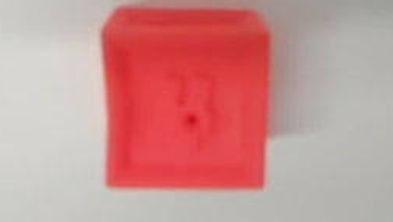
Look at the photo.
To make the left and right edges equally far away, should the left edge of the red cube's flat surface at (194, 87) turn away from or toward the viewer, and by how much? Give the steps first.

Normal (right, down, forward): x=0.08, y=0.25, z=-0.96
Result: Turn it away from the viewer by 5°

